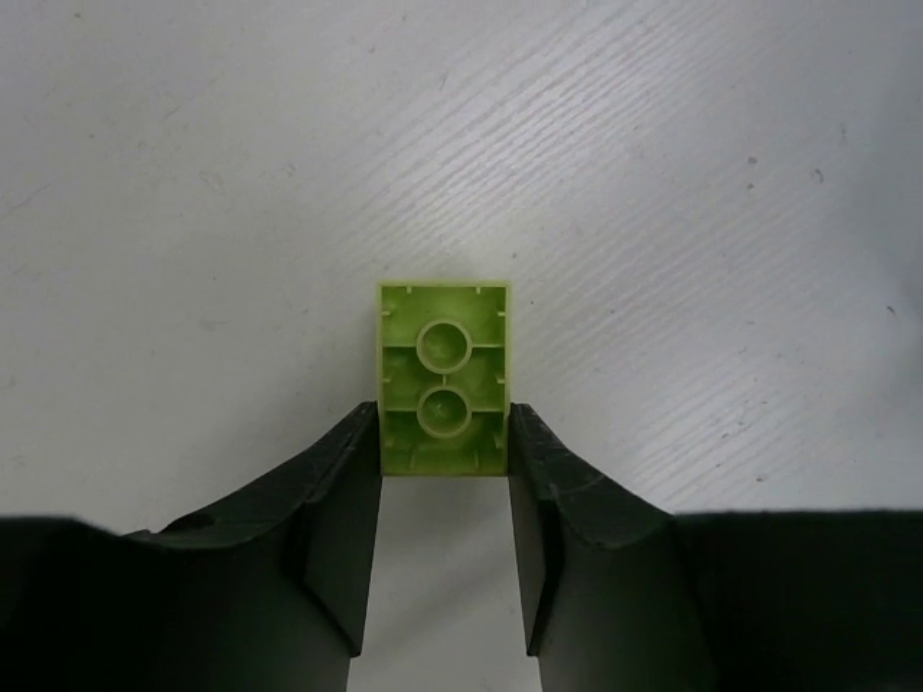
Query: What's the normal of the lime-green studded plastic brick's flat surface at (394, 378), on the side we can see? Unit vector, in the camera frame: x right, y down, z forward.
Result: (-0.03, 0.08, -1.00)
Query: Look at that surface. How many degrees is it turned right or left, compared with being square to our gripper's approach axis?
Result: Left by 2°
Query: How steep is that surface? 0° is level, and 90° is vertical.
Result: 3°
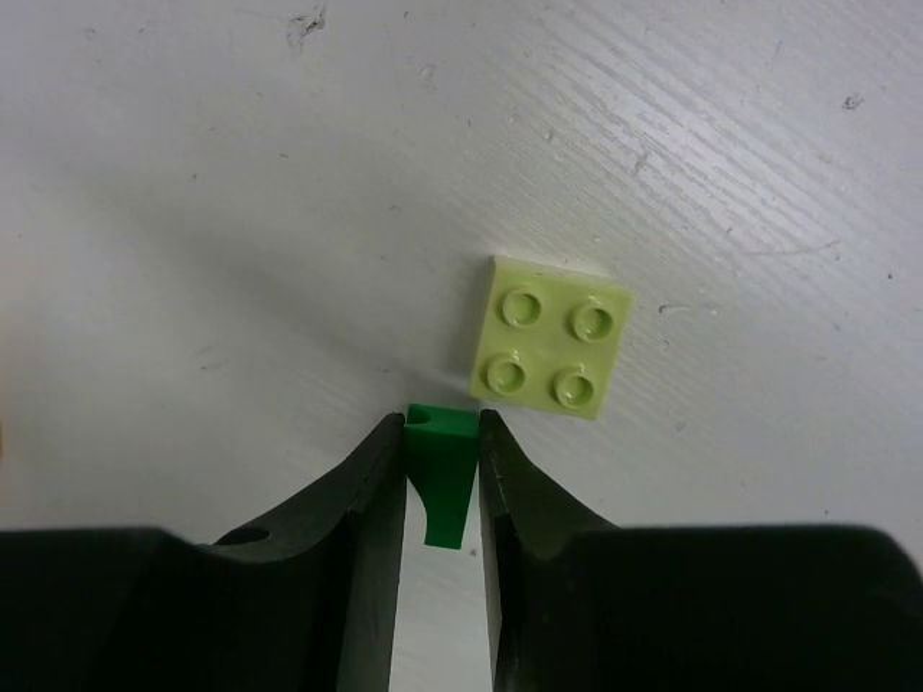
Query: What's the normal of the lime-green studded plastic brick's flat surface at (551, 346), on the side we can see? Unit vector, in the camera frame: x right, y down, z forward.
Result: (-0.01, 0.22, -0.98)
